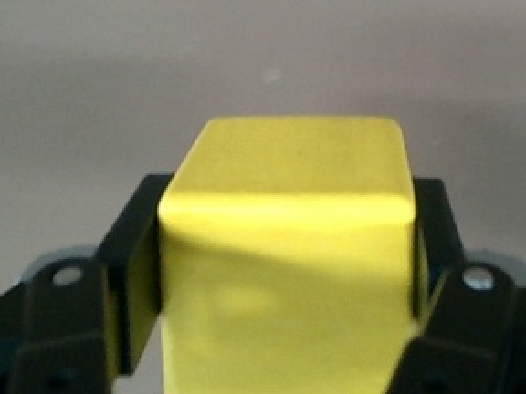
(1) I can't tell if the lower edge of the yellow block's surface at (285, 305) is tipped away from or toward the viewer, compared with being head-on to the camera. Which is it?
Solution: away
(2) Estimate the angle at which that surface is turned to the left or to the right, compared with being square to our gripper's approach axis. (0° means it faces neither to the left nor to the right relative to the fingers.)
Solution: 0°
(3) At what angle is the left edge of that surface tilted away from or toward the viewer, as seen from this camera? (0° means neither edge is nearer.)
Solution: 4° away
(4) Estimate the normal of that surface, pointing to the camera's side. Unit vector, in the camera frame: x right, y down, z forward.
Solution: (-0.09, 0.39, -0.92)
